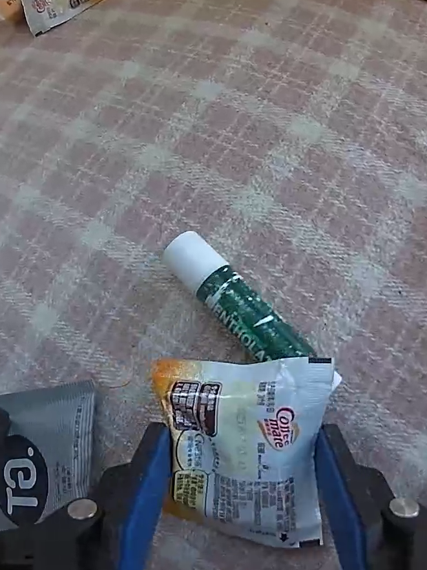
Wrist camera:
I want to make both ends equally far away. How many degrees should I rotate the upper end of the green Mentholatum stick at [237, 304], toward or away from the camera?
turn it toward the camera by 19°

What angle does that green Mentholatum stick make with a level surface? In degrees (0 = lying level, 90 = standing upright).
4°

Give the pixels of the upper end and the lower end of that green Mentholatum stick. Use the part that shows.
[173, 239] and [300, 370]

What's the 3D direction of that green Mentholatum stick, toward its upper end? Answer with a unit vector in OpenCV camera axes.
(-0.64, -0.66, 0.38)

